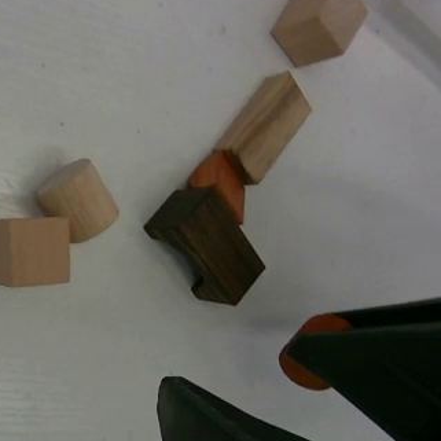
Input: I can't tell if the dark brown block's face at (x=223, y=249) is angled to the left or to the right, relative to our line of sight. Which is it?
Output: Right.
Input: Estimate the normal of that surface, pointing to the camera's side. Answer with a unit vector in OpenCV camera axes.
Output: (0.67, 0.04, -0.74)
